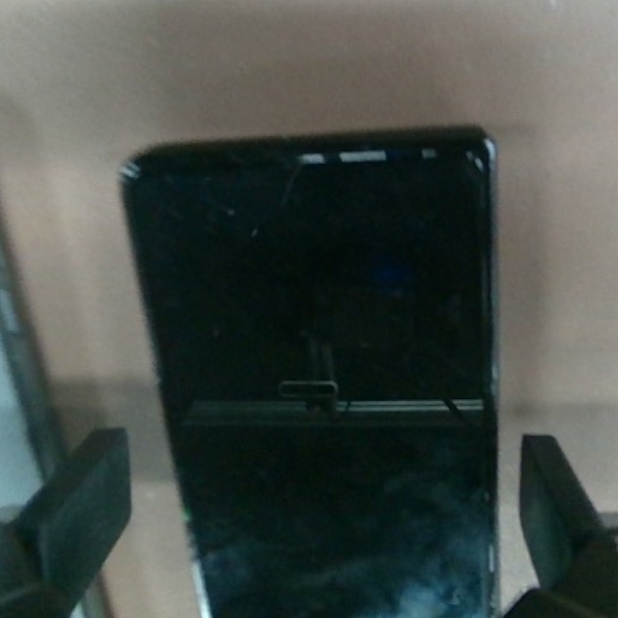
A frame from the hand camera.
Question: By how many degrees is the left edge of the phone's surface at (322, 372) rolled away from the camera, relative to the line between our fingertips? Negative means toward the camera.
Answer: 3

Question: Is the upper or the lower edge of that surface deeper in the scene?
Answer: lower

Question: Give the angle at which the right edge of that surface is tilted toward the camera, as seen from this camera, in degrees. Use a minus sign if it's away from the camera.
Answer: 7

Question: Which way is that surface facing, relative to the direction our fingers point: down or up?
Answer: down

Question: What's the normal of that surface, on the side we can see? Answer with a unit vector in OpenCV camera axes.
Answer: [-0.13, 0.43, -0.89]

